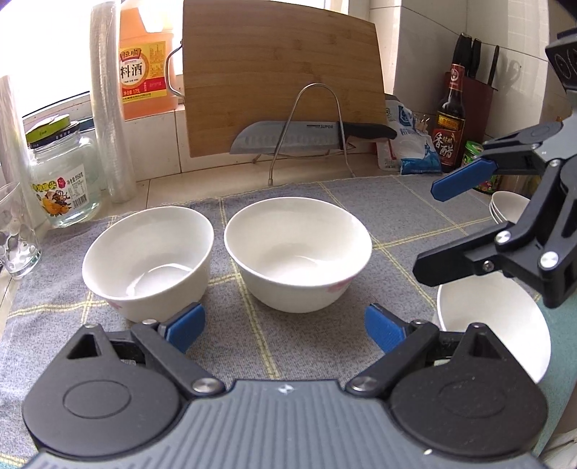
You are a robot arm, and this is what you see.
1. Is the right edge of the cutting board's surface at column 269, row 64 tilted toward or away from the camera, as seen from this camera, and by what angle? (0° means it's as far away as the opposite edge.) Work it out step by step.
Normal (right, down, forward): x=0.44, y=0.26, z=-0.86
Result: away from the camera by 23 degrees
